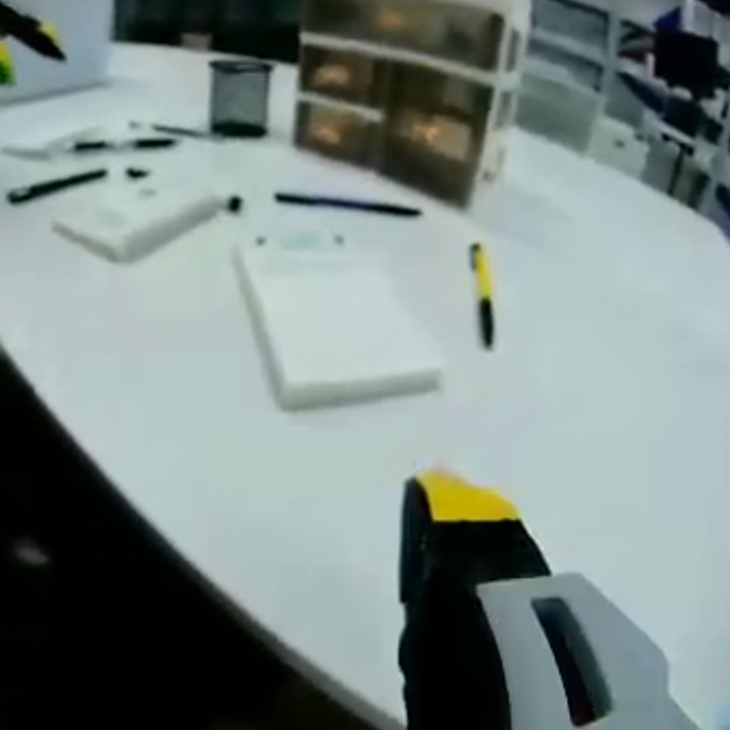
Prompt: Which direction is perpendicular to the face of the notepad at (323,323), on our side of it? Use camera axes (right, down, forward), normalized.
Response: (0.25, -0.71, -0.65)

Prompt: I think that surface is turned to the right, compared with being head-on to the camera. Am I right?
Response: yes

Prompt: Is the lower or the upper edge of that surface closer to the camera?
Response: lower

